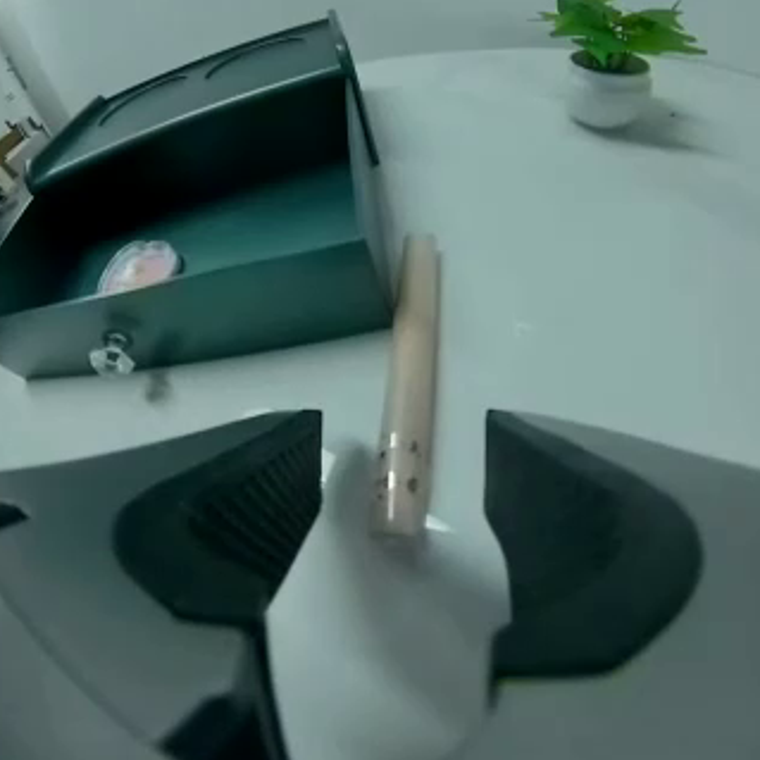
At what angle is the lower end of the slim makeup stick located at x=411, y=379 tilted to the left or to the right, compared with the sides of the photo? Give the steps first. Ends: lower x=398, y=538; upper x=421, y=234
Result: To the left by 4°.
